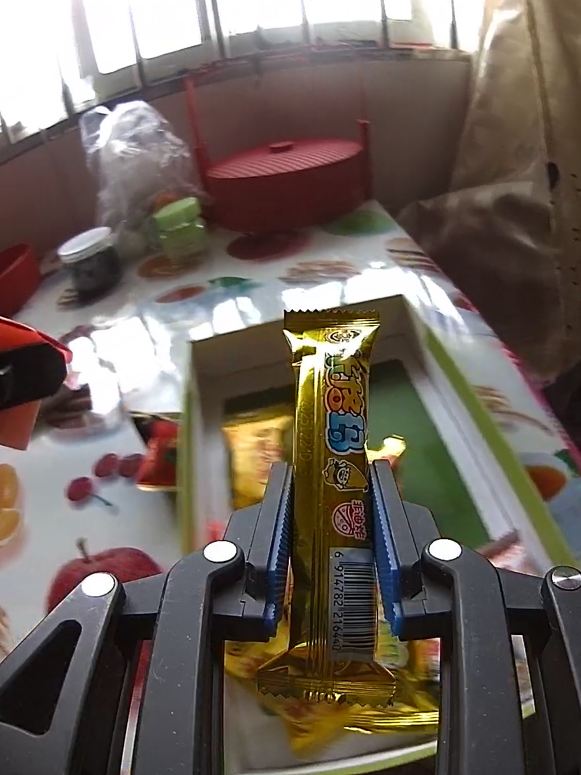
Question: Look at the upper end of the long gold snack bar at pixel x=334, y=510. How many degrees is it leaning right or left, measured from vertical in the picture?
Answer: 0°.

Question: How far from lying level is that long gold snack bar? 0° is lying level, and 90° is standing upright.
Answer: 13°.

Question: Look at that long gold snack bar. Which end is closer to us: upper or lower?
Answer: Lower.

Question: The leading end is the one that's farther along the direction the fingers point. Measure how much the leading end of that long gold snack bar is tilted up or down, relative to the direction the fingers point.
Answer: 41° up.

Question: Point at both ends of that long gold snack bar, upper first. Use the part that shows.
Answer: x=331, y=310 and x=335, y=706

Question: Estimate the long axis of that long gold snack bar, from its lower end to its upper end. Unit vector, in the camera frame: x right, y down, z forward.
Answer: (0.05, -0.86, 0.51)

